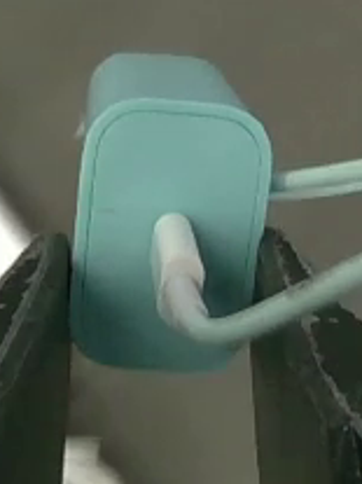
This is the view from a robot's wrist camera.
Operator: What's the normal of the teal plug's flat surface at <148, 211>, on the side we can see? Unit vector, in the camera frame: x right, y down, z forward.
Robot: (0.05, 0.38, -0.92)
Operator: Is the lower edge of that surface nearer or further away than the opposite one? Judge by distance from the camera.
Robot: Further away.
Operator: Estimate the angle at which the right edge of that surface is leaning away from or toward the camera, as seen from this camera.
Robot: 1° away from the camera.
